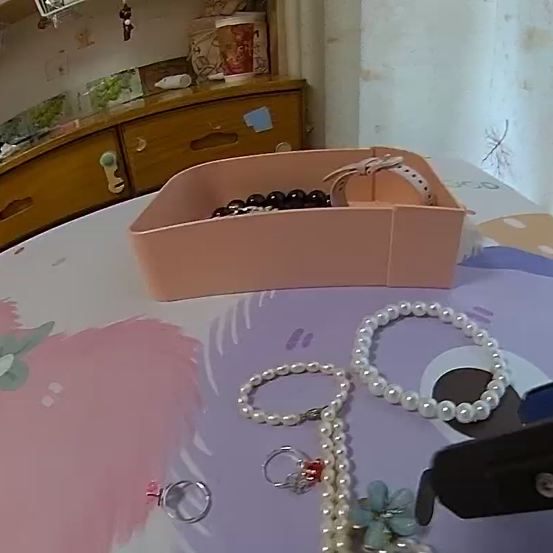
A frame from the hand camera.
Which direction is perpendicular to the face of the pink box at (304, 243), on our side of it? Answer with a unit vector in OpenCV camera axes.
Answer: [-0.08, 0.53, -0.84]
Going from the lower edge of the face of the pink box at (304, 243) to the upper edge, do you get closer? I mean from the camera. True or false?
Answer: true
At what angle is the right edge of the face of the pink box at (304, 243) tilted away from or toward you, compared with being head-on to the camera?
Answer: 3 deg toward me
